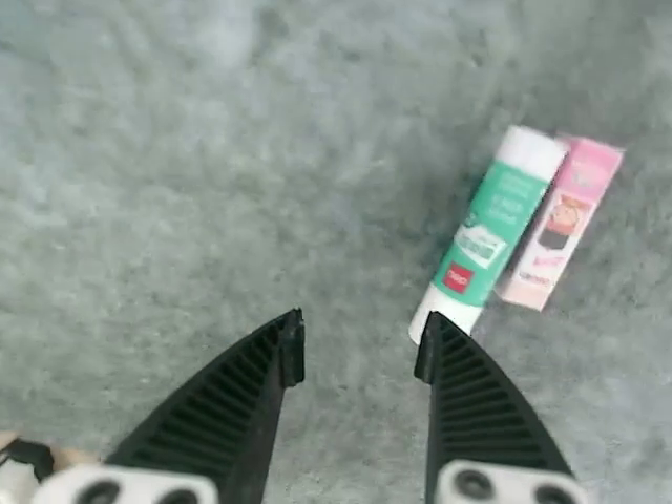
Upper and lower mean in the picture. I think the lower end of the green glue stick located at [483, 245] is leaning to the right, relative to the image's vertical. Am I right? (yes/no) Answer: no
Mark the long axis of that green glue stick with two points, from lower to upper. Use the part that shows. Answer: [429, 350] and [542, 133]
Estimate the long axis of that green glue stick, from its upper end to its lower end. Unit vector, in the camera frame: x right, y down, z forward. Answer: (-0.38, 0.88, 0.27)
